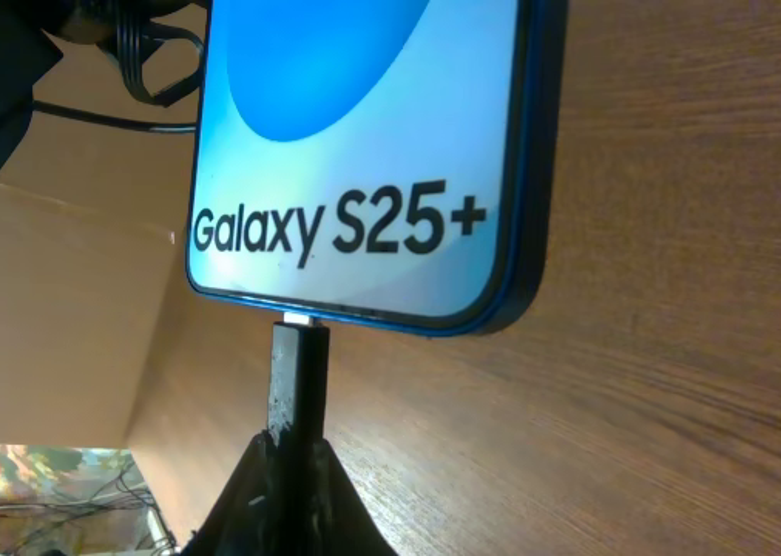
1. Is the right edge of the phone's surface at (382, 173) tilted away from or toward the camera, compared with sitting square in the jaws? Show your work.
Normal (right, down, forward): (-0.56, -0.08, -0.82)
Line between the fingertips: (0.98, 0.01, 0.17)
Result: toward
